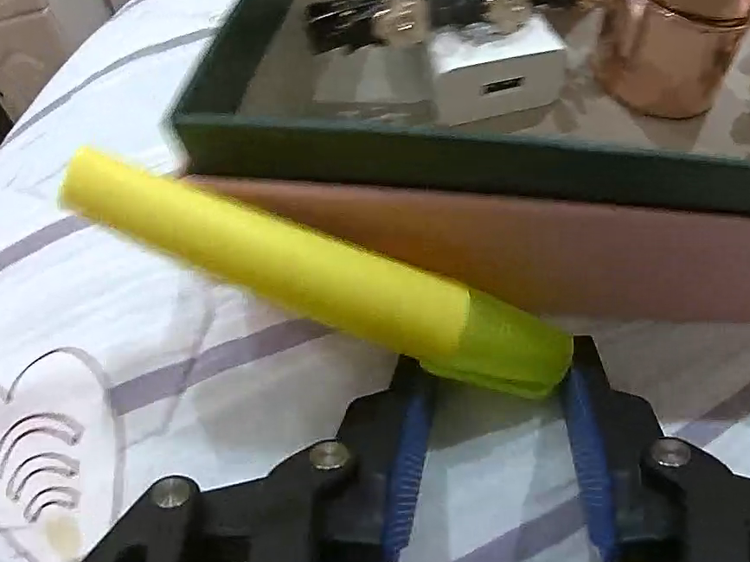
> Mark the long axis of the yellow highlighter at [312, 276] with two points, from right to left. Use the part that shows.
[568, 368] and [69, 164]
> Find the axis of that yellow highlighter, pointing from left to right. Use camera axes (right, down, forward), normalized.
x=0.92, y=0.36, z=0.14
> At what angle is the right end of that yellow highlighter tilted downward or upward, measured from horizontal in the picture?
22 deg downward.
